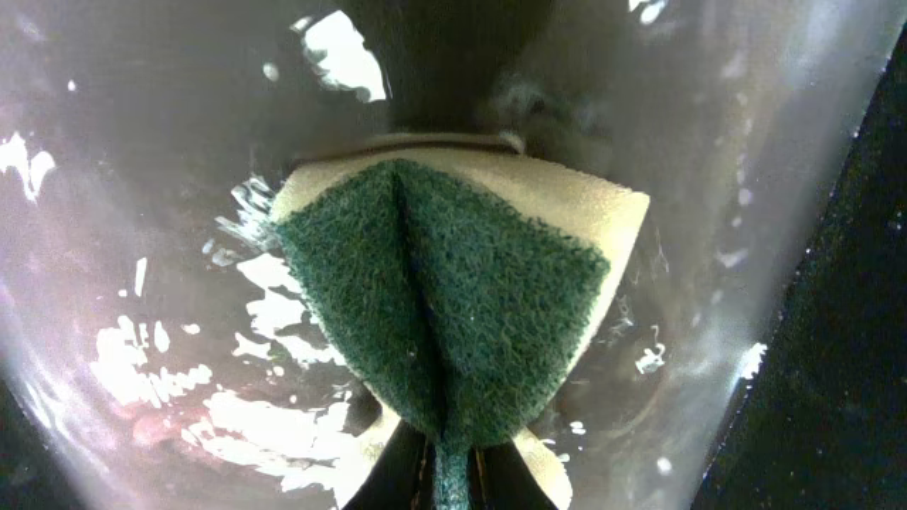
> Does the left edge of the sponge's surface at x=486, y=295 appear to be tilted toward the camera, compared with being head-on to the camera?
No
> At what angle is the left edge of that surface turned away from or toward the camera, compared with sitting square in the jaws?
Away from the camera by 24 degrees
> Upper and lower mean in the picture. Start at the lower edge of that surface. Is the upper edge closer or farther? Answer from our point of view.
Closer
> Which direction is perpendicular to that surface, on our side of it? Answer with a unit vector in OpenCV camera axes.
[-0.40, 0.23, -0.89]
